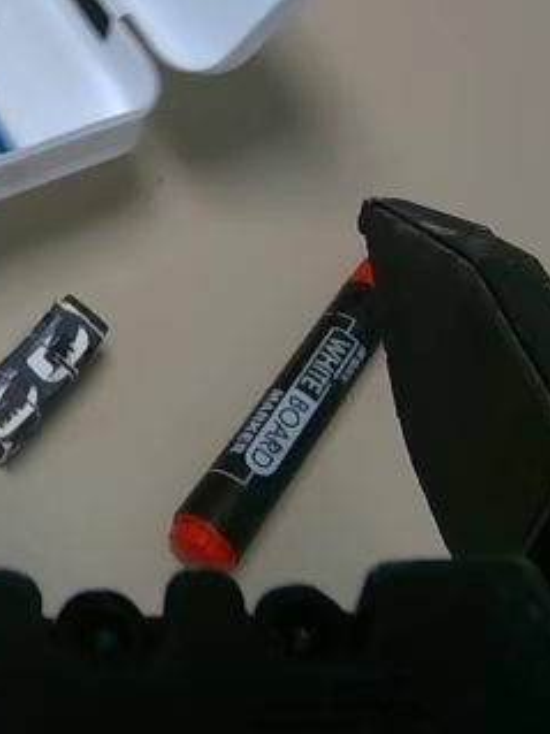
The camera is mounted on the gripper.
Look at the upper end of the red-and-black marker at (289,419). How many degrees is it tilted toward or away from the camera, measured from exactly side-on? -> 29 degrees away
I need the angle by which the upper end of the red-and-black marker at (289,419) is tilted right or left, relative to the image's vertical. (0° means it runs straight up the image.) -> 34 degrees right
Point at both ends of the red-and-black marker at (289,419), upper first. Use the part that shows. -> (387,276) and (189,565)
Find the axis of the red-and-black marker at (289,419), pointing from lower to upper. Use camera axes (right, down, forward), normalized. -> x=0.51, y=-0.70, z=0.50
